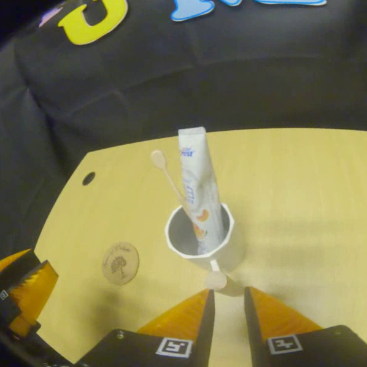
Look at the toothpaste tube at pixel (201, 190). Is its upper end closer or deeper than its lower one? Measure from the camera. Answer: closer
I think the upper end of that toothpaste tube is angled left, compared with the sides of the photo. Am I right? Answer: yes
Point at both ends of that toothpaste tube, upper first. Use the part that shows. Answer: (190, 128) and (213, 252)
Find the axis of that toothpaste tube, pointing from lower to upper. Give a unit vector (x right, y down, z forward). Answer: [-0.19, -0.93, -0.32]
